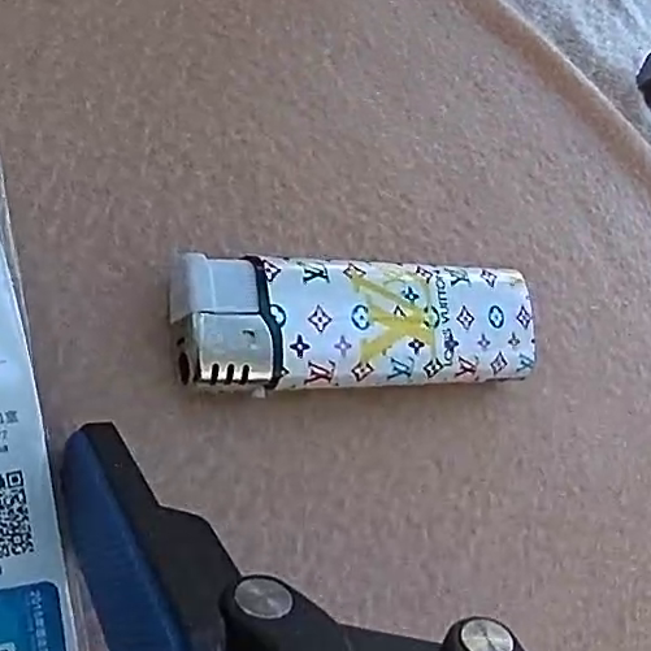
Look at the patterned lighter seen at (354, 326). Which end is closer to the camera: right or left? The left end
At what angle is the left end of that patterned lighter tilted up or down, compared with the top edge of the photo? 0 degrees
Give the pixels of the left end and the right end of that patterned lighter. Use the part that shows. (168, 326) and (537, 323)
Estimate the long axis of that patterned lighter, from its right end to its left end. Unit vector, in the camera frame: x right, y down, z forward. (-0.85, -0.01, -0.52)
